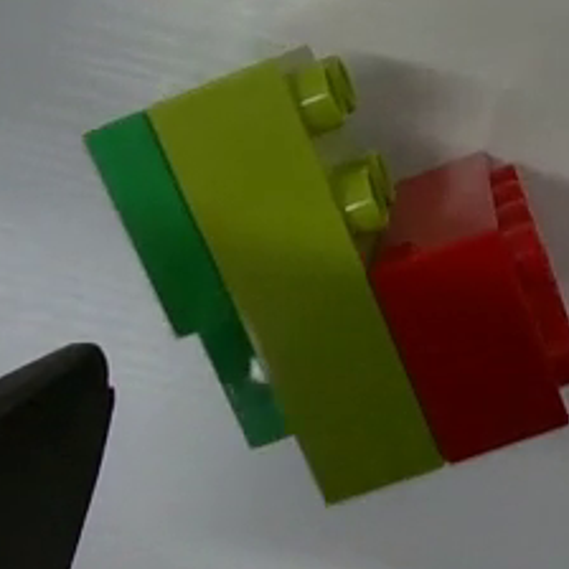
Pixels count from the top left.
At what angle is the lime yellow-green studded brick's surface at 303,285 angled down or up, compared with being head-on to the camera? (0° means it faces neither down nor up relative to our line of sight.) down by 14°
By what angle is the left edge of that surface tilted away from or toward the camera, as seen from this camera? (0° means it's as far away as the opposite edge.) away from the camera by 9°
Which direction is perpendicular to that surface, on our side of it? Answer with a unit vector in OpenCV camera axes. [-0.17, 0.25, -0.96]
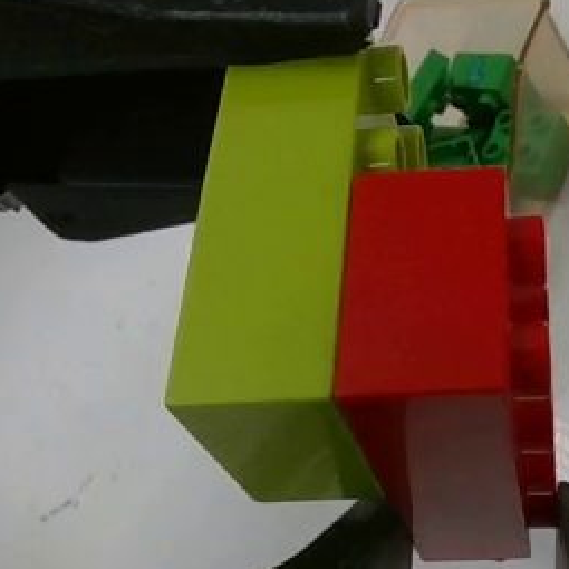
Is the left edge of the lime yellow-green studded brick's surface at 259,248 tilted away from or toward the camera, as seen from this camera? away from the camera
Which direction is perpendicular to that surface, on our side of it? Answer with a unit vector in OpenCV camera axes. [-0.34, -0.52, -0.79]
